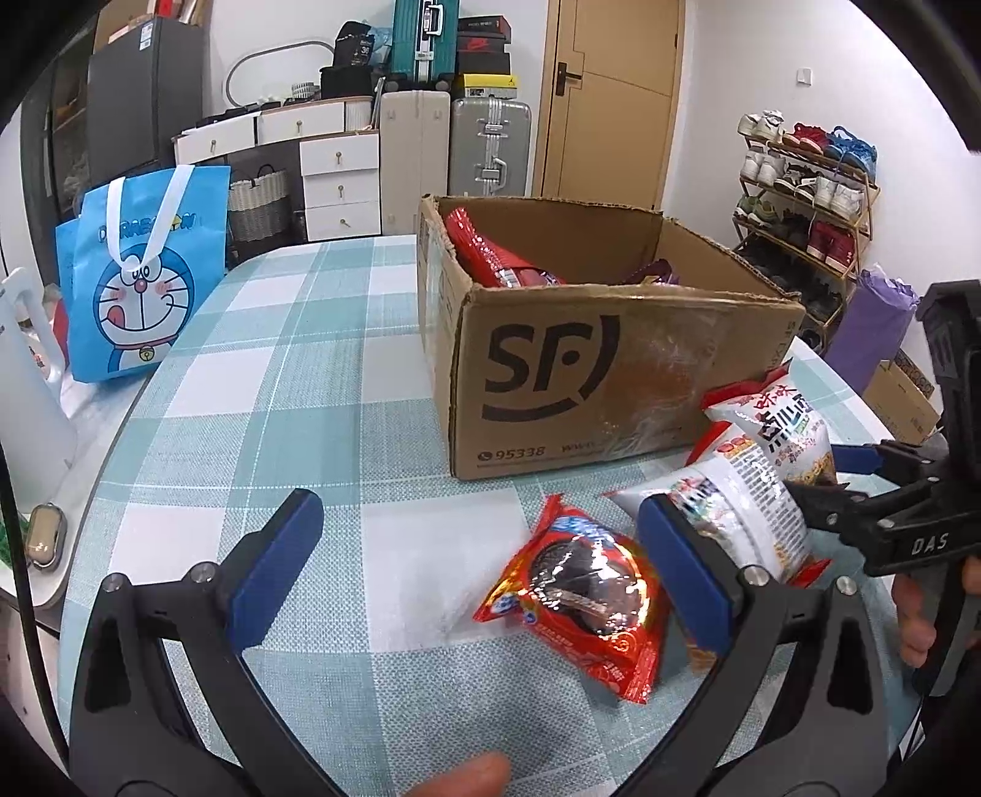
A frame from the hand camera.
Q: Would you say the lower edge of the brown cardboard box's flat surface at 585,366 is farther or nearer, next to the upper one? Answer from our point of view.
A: Farther
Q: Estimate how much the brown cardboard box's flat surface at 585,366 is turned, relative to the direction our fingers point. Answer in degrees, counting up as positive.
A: -25
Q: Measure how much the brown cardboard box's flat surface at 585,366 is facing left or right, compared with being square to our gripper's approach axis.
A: 11° right
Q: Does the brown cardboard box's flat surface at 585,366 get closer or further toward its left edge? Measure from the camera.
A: Closer
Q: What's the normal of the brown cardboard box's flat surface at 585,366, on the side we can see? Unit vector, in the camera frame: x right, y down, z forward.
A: (0.20, 0.67, -0.72)
